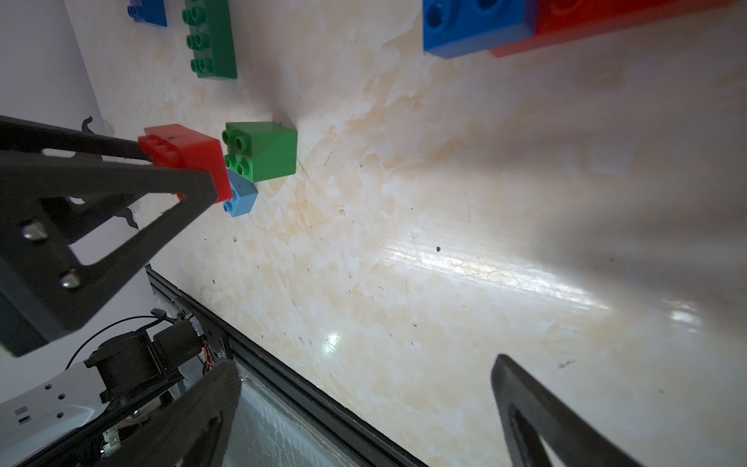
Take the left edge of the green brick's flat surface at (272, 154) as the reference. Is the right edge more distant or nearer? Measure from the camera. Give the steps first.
Normal (right, down, forward): x=0.79, y=0.38, z=-0.48
Result: More distant.
